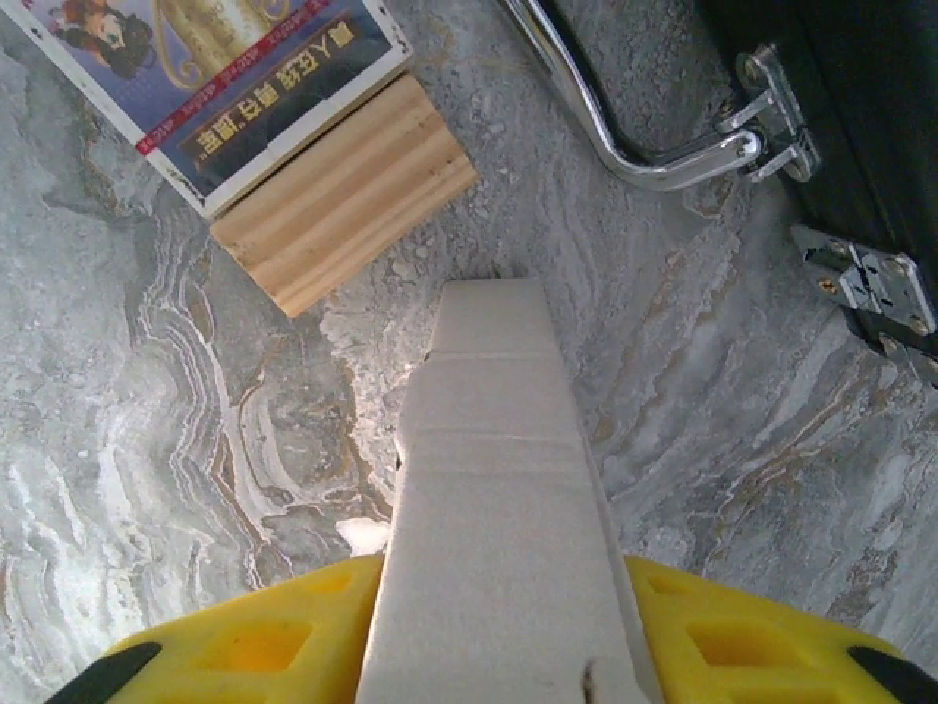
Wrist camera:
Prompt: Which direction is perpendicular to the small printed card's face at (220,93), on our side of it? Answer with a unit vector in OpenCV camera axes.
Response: x=0.19, y=0.42, z=-0.89

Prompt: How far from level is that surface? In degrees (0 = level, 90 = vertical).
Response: 0 degrees

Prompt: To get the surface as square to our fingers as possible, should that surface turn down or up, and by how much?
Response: 0 degrees

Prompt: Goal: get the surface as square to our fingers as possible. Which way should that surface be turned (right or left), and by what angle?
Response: turn it 12 degrees left

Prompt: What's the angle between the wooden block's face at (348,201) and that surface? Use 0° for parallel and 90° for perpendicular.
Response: 1 degree

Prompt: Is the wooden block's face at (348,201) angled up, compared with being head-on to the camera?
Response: no

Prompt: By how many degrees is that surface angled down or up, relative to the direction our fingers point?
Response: 1 degree down

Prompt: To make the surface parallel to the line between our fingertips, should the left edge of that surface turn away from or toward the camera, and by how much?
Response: turn it 13 degrees away from the camera

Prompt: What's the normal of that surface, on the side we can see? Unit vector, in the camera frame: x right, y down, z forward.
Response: x=0.20, y=0.44, z=-0.88

